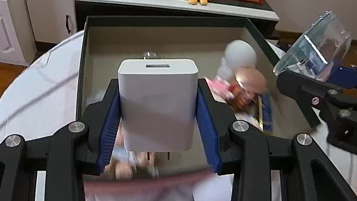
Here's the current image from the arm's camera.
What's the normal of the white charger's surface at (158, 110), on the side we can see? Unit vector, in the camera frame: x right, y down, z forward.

[0.06, 0.37, -0.93]

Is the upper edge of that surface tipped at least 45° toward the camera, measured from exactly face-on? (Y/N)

N

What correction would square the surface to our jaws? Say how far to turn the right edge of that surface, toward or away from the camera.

turn it away from the camera by 3°

